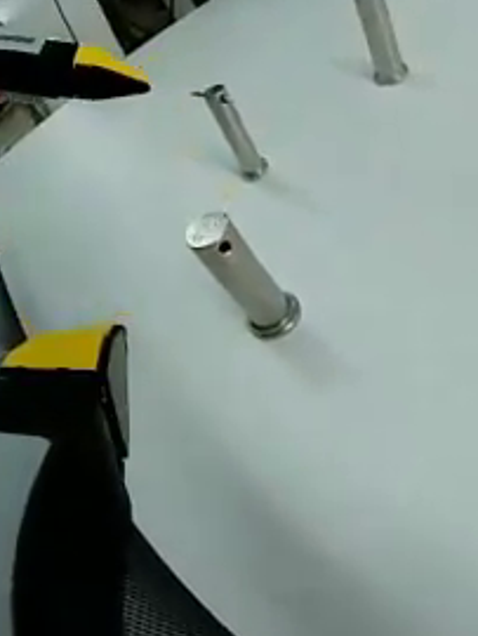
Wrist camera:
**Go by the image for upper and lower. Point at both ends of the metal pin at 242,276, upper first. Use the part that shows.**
198,218 and 288,331

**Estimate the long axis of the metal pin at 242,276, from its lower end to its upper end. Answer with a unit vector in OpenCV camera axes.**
[-0.46, -0.51, -0.73]

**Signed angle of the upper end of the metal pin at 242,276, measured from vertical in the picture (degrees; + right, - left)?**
-39

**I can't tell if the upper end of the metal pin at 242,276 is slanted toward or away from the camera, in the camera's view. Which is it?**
Toward

